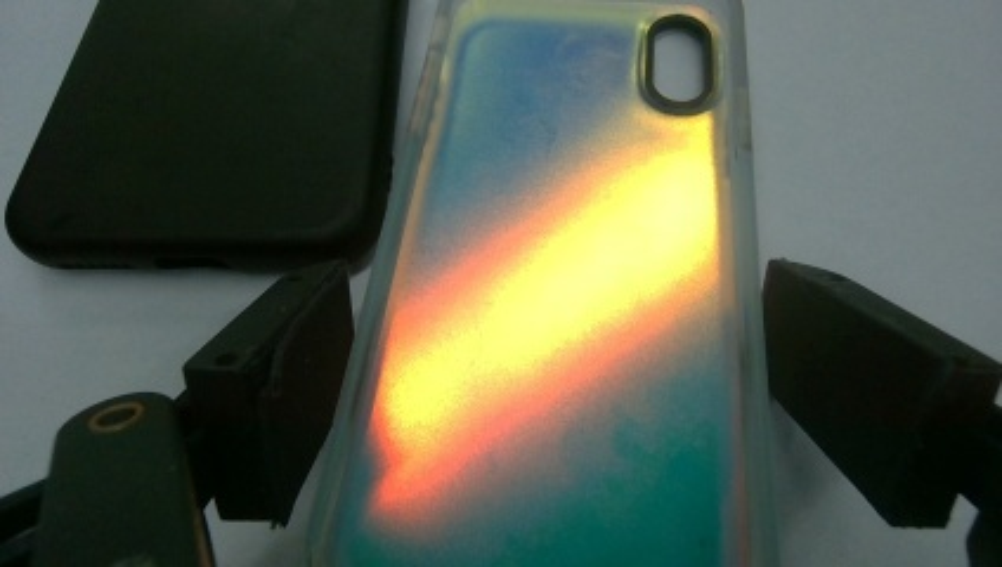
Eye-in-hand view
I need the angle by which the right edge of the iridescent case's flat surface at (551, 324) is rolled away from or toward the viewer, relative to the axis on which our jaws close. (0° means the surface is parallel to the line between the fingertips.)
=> 3° toward the viewer
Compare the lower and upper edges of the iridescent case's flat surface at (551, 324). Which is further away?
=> The upper edge
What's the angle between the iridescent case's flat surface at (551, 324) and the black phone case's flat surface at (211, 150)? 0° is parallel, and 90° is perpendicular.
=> 4°
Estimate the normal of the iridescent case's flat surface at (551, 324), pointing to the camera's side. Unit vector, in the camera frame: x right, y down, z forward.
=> x=-0.05, y=-0.41, z=-0.91
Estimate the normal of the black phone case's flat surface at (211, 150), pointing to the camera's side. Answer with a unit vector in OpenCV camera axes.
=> x=-0.01, y=-0.36, z=-0.93
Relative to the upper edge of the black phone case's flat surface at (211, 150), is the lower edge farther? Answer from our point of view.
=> No
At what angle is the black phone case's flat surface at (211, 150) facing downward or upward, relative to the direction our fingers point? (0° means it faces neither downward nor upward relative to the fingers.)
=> 40° upward
